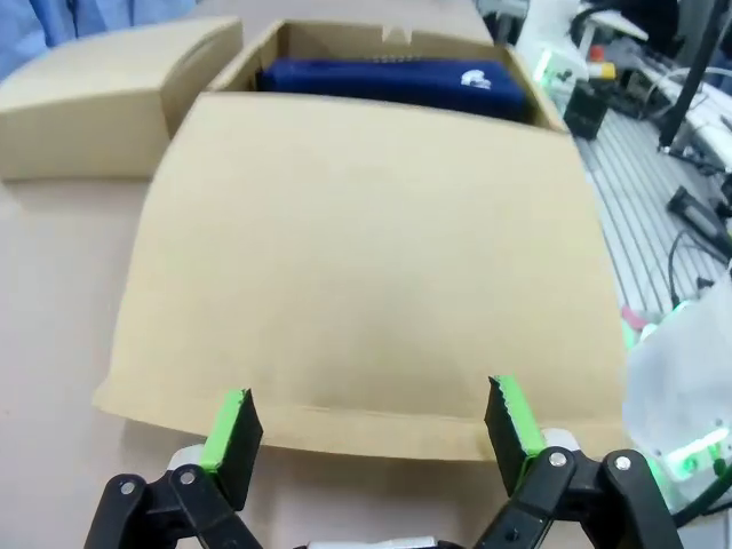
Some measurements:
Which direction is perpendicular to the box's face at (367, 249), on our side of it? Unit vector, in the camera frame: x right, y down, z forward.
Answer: x=0.04, y=-0.46, z=-0.89
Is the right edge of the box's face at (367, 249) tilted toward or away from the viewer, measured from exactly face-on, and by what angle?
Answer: Away by 3°.
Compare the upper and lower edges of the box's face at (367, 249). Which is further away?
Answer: Upper.
